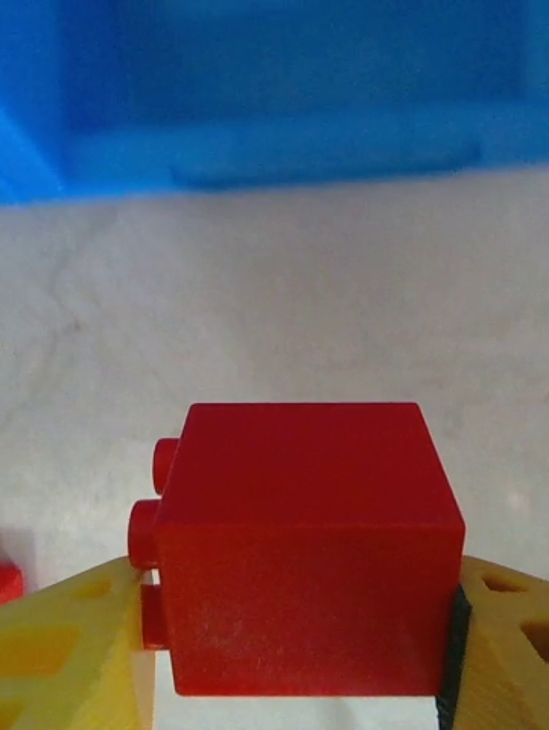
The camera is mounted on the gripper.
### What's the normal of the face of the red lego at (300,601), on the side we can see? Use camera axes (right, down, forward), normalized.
(-0.03, 0.36, -0.93)

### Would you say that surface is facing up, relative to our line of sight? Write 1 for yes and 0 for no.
0

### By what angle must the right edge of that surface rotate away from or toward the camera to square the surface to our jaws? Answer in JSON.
{"turn": "none", "degrees": 0}

